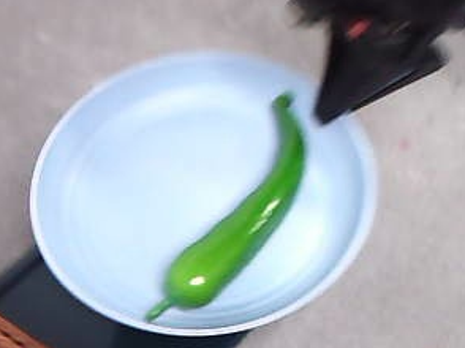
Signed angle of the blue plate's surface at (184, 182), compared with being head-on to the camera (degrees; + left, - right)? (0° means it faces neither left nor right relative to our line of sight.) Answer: 4
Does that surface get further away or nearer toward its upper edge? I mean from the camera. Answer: further away
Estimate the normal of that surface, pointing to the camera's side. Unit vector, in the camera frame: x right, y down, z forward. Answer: x=-0.01, y=-0.55, z=-0.84
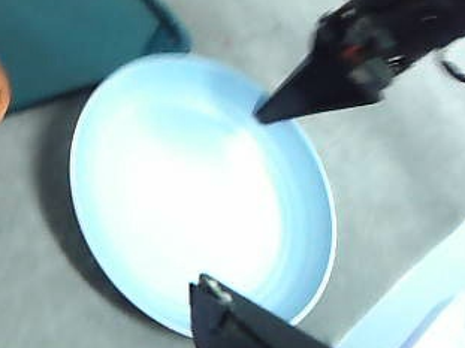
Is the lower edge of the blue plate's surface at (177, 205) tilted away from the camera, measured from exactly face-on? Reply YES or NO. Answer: NO
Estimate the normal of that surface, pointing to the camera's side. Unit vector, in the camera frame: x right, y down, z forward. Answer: x=0.58, y=-0.52, z=-0.63
